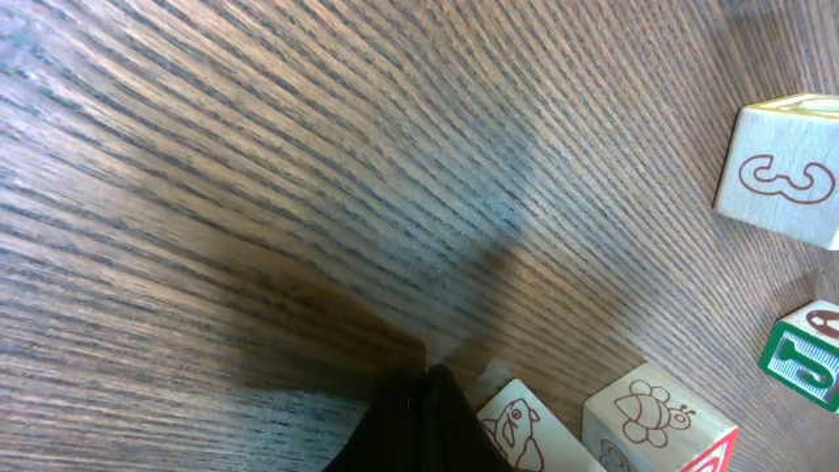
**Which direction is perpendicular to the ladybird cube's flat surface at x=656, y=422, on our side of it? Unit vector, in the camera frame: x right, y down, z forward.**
(-0.24, -0.82, -0.52)

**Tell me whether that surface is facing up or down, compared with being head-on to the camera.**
up

